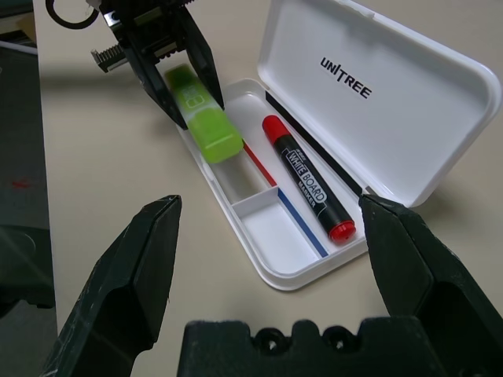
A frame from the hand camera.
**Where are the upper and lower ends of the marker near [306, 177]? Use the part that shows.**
[266, 117] and [347, 240]

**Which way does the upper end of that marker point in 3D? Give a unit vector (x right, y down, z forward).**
(-0.34, -0.71, 0.62)

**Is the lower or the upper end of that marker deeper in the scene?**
the upper end

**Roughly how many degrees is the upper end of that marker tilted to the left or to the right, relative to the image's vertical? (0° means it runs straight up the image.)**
to the left by 33 degrees

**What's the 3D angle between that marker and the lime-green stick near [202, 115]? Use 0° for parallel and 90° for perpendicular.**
8 degrees

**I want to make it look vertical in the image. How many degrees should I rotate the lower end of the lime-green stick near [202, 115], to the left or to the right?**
turn it to the left by 31 degrees

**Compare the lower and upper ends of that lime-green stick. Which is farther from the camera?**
the upper end

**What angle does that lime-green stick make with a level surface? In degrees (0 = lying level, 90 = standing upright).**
4 degrees

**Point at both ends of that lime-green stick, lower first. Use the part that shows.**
[228, 158] and [174, 67]

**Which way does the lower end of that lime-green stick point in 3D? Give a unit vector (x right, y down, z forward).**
(0.44, 0.72, -0.53)

